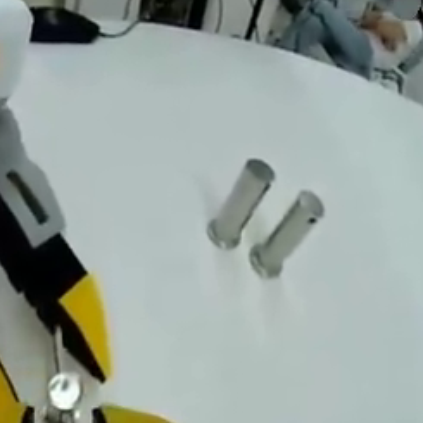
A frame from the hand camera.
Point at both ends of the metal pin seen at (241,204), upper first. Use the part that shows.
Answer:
(264,162) and (216,245)
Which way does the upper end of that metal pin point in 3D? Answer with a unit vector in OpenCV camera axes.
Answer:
[0.35, -0.66, -0.67]
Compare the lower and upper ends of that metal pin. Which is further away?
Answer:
Lower
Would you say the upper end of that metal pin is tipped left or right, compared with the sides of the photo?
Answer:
Right
